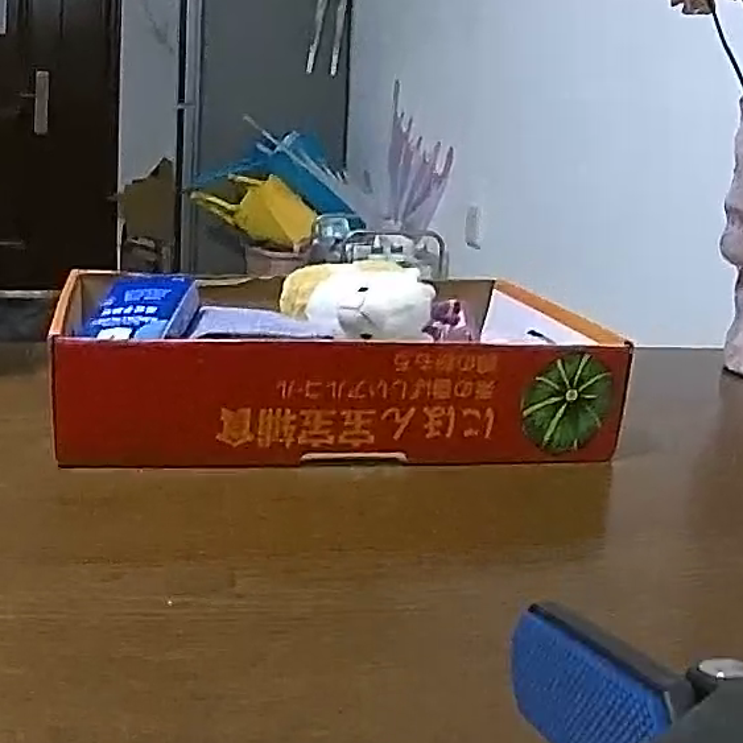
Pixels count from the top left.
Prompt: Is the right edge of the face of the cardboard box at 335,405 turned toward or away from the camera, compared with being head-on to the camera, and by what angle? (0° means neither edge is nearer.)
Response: 12 deg away

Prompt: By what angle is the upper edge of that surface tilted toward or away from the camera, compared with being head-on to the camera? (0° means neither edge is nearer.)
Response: 20 deg toward

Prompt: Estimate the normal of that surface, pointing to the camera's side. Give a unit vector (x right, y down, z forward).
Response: [0.23, 0.30, -0.93]

